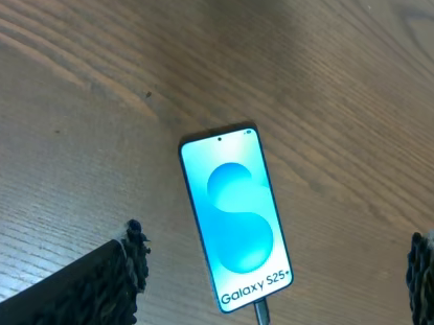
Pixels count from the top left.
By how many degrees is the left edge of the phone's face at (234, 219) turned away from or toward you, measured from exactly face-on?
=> 16 degrees toward
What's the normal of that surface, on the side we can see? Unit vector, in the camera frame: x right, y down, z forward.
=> x=0.21, y=0.00, z=-0.98
